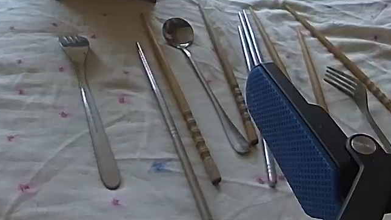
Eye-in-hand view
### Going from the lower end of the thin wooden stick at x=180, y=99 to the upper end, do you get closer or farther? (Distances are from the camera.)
farther

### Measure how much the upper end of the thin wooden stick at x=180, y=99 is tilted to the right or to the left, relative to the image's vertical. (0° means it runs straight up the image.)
left by 25°

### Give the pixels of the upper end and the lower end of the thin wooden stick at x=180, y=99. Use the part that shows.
x=140, y=14 and x=218, y=183

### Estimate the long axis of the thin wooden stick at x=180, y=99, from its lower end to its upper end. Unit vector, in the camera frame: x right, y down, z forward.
x=-0.35, y=-0.69, z=0.63

